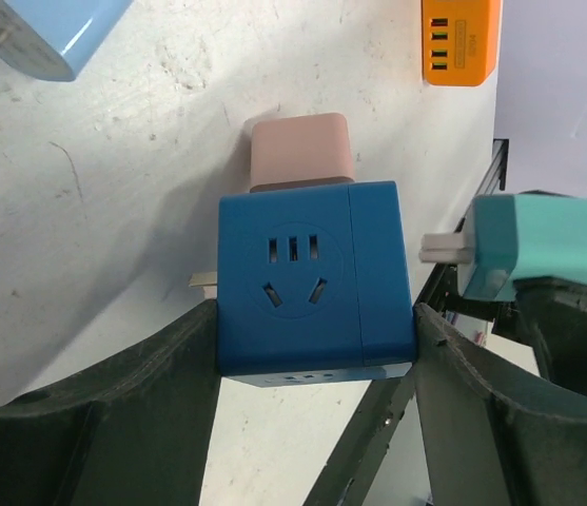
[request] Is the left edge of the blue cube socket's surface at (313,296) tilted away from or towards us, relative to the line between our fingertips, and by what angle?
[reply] 3 deg away from us
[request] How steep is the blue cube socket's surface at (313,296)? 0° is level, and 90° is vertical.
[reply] 73 deg
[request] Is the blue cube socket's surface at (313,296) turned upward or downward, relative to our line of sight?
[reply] upward
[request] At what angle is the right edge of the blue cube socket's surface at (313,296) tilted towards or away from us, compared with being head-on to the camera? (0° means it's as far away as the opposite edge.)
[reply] 6 deg towards us
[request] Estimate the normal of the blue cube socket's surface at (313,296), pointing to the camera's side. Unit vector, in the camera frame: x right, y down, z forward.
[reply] [-0.14, -0.38, -0.92]
